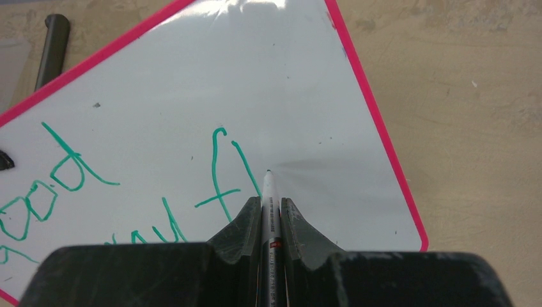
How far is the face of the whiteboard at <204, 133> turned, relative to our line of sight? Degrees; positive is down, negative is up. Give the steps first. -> Normal (right, down, forward): [0.05, 0.40, -0.91]
Result: 20
